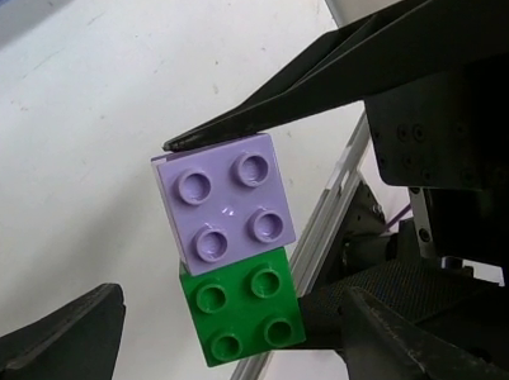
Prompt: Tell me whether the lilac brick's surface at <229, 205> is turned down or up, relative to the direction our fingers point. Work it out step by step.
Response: Normal (right, down, forward): (0.20, 0.15, -0.97)
Fingers: (0.00, -0.70, 0.71)
Result: up

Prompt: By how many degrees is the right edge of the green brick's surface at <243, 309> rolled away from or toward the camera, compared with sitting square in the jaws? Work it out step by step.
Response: Normal (right, down, forward): (0.12, 0.20, -0.97)
Line between the fingertips: (1.00, 0.00, 0.00)
Result: 7° away

